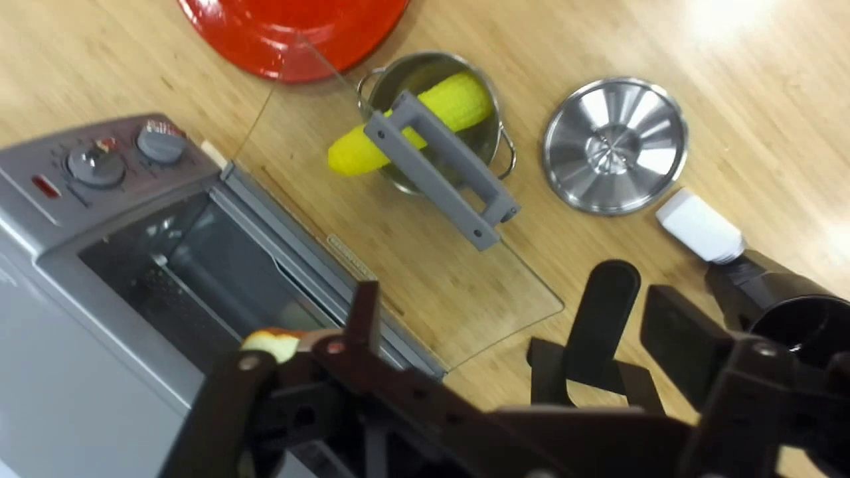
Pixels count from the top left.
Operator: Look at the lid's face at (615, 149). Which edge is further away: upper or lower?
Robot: The lower edge
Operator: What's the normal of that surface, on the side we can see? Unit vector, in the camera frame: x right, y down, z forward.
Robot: [-0.24, 0.31, -0.92]
